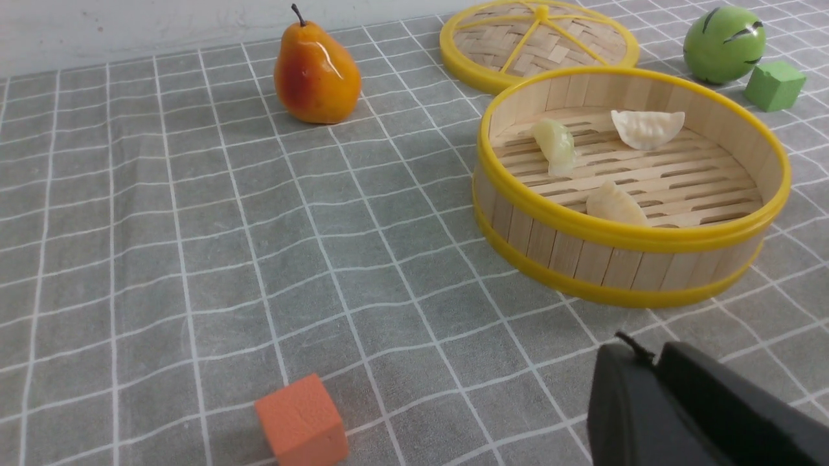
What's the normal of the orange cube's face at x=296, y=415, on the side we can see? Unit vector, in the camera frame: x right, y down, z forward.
(-0.01, -0.74, -0.67)
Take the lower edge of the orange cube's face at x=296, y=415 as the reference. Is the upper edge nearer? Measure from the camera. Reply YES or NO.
NO
